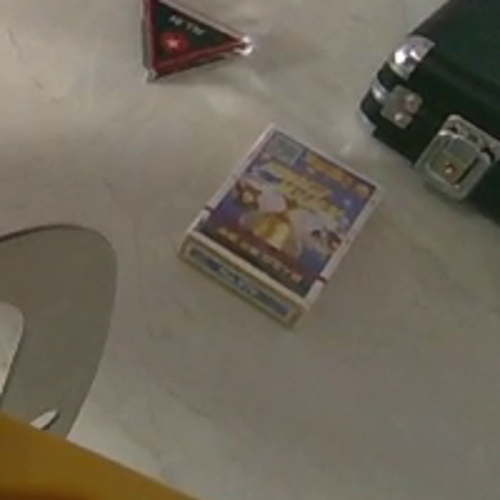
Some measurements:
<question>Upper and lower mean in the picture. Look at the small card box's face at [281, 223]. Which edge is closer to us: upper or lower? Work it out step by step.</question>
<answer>Normal (right, down, forward): x=0.31, y=-0.54, z=-0.78
Result: lower</answer>
